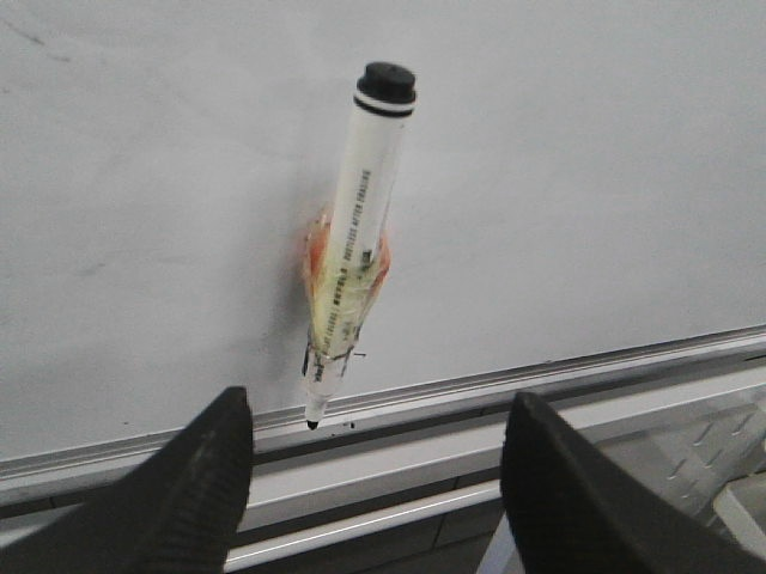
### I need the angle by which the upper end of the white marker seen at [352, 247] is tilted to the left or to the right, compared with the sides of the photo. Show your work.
Ends: upper [390, 63]; lower [313, 428]
Result: 12° right.

